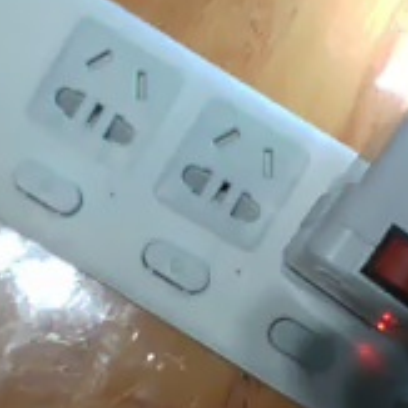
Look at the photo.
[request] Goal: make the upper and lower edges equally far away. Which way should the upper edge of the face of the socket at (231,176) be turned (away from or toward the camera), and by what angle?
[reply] Turn it toward the camera by 5 degrees.
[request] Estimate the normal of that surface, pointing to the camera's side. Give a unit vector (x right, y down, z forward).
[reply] [0.02, -0.06, -1.00]
